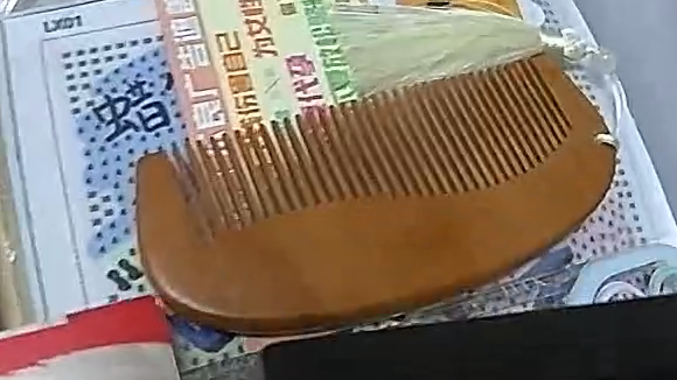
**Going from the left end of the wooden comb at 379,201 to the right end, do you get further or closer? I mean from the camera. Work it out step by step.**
Ends: right 610,130; left 148,279
Axis, left to right (right, down, forward): (0.89, -0.29, 0.35)
Result: further

